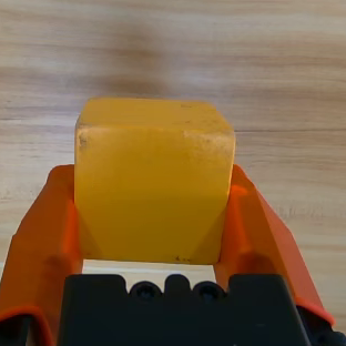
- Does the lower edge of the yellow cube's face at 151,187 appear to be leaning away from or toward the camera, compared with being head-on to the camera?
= away from the camera
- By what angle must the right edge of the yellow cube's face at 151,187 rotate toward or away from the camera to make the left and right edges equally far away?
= turn it 2° toward the camera
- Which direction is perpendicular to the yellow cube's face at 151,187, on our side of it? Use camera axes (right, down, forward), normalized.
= [0.08, 0.36, -0.93]
